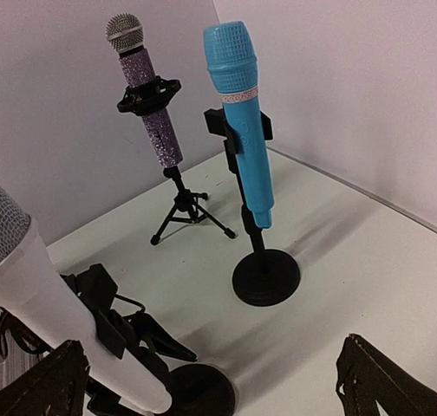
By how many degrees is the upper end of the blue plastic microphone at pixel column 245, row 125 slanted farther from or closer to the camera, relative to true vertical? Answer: Closer by 4°.
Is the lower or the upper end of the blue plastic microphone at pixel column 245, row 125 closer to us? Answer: Upper.
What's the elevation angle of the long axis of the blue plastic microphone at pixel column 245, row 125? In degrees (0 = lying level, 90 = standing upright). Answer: 86°.
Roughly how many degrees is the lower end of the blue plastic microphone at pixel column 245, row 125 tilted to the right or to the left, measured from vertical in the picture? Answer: Right by 13°.
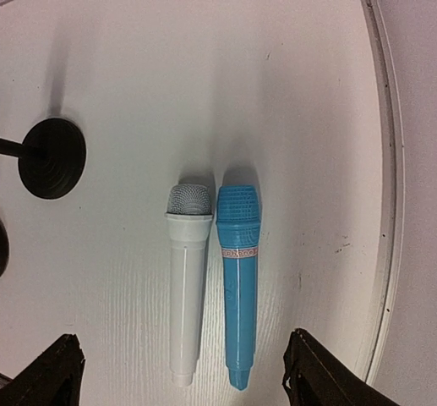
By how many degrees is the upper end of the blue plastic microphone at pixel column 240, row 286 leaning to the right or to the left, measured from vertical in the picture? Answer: Left by 1°.
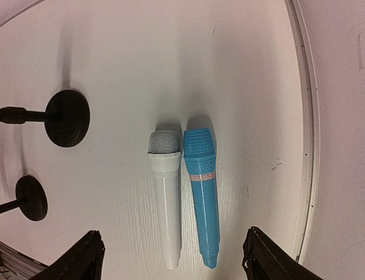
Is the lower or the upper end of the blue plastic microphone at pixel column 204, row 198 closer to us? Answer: Upper.
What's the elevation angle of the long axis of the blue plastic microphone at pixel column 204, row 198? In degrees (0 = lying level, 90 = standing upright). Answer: 5°.
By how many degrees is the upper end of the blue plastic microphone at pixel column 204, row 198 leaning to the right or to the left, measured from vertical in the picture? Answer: Left by 7°.
